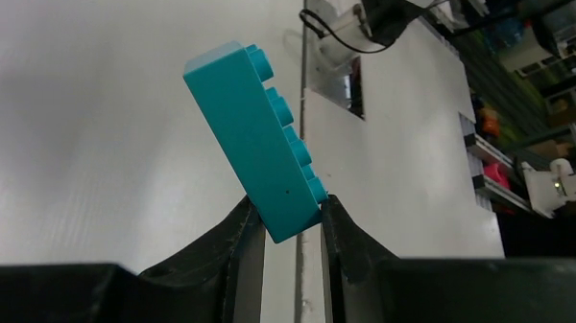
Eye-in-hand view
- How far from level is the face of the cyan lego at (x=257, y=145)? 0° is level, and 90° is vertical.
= 55°
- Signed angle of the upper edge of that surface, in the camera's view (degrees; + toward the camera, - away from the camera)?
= 21
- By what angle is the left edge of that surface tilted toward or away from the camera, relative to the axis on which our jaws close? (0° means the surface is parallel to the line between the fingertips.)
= Toward by 8°
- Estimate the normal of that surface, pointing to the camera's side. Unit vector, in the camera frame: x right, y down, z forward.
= x=0.10, y=0.39, z=-0.92
